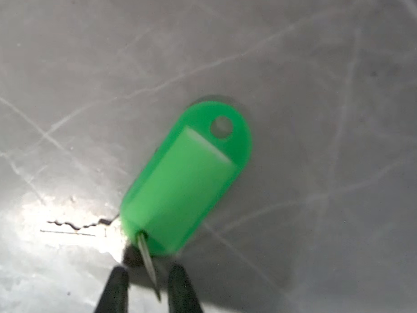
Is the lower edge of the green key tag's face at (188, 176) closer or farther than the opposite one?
farther
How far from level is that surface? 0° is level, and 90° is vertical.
3 deg
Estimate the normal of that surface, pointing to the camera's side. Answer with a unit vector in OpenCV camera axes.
x=0.07, y=0.31, z=-0.95
